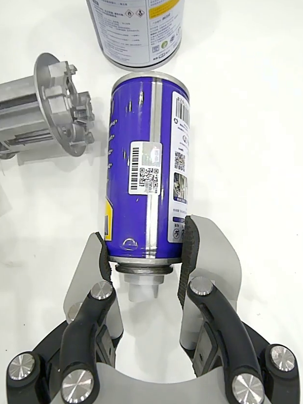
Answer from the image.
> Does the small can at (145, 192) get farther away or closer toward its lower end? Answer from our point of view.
Closer
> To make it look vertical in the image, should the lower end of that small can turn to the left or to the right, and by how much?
Turn it 1° to the right
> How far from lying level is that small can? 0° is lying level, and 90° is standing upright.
6°
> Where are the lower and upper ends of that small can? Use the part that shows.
(142, 301) and (147, 71)
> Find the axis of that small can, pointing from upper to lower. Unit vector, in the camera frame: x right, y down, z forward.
x=-0.03, y=0.99, z=-0.10
